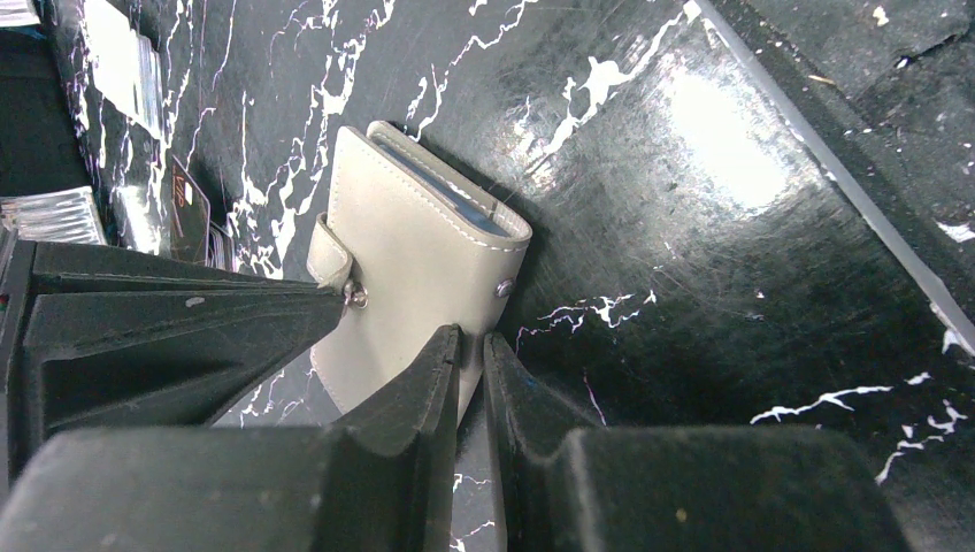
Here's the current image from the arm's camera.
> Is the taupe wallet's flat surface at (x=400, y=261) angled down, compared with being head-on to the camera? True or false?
True.
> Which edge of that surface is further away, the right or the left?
The left edge.
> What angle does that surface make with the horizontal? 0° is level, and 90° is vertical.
2 degrees.
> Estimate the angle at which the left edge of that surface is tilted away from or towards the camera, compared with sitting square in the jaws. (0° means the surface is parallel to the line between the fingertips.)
Away from the camera by 42 degrees.
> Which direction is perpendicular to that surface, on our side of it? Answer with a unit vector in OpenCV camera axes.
(-0.66, 0.23, -0.72)
